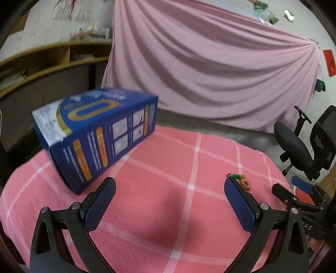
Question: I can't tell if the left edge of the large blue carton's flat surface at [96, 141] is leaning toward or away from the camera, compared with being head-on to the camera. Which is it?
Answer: Toward the camera.

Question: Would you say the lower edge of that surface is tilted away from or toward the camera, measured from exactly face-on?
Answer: Away from the camera.

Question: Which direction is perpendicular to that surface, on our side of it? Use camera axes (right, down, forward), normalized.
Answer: (0.89, 0.33, -0.31)

